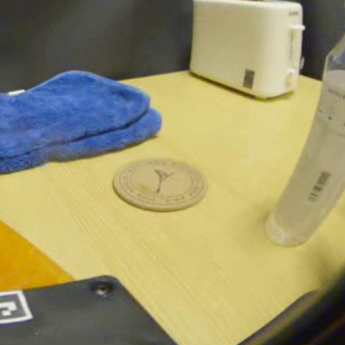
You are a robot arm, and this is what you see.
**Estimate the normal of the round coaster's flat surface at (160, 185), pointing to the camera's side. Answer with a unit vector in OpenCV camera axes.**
x=0.18, y=-0.83, z=-0.54

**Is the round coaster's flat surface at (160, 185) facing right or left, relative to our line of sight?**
right

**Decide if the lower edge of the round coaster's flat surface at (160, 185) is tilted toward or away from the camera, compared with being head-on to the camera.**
toward

